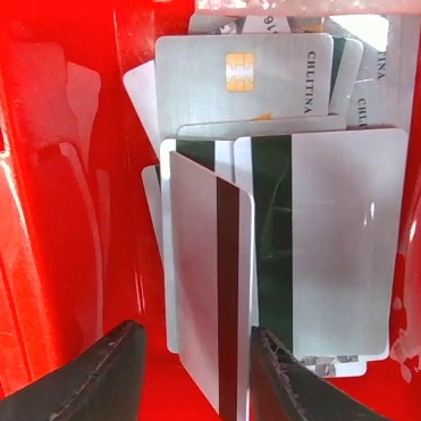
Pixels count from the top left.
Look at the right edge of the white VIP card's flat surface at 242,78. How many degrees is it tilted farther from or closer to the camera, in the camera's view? 3° closer
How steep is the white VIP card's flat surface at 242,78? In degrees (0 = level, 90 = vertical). 4°
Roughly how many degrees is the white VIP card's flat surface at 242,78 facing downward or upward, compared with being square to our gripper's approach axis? 27° up
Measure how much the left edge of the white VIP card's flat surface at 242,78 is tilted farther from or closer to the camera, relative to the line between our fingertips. 5° farther
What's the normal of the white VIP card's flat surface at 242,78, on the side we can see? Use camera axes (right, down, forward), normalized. (-0.10, 0.27, -0.96)
